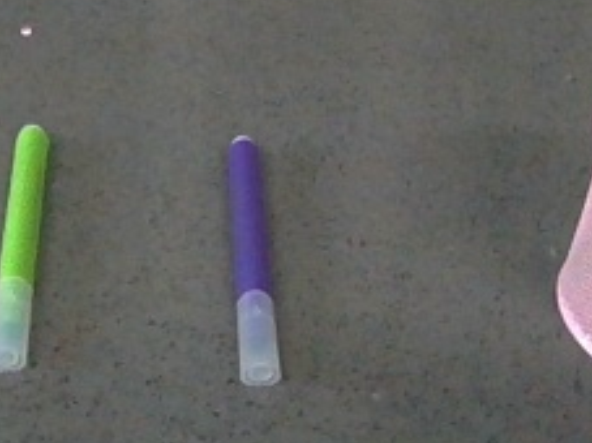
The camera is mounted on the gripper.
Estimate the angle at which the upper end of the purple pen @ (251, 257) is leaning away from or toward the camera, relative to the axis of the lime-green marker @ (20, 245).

2 deg away from the camera

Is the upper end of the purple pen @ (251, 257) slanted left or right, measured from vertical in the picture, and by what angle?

5 deg left

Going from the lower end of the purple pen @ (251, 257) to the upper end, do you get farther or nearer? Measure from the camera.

farther

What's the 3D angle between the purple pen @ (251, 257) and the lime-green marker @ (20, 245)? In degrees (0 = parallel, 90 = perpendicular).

2 deg

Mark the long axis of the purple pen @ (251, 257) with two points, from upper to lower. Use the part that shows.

(241, 136) and (262, 385)

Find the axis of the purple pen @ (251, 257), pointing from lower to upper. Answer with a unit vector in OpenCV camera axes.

(-0.09, -0.70, 0.71)

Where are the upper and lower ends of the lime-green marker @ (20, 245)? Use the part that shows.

(34, 126) and (4, 371)

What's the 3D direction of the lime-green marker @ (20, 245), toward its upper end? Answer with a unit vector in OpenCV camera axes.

(-0.12, -0.72, 0.69)

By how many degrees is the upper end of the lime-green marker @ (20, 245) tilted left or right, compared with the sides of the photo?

7 deg right

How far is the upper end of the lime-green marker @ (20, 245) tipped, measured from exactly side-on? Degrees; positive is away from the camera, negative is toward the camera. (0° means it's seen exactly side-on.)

43

